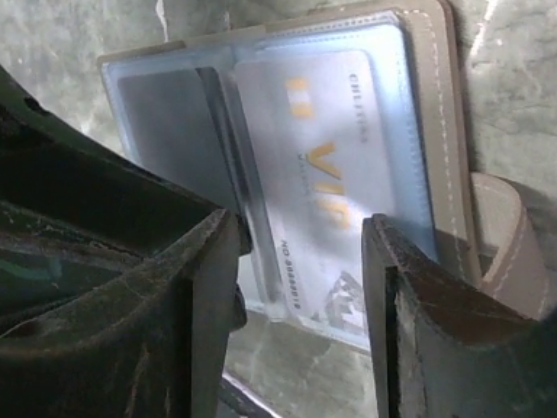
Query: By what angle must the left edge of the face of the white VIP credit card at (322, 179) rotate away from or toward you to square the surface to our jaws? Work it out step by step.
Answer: Normal (right, down, forward): x=-0.71, y=0.39, z=-0.59
Line between the fingertips: x=1.00, y=0.01, z=-0.08
Result: Turn it 41° toward me
